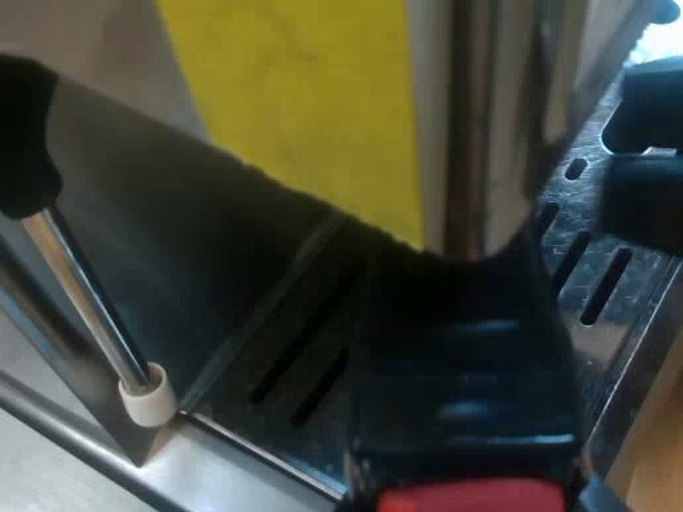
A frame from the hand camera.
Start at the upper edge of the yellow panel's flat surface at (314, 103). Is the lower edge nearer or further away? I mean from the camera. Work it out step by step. Normal (right, down, forward): (-0.51, 0.71, -0.49)
Result: further away
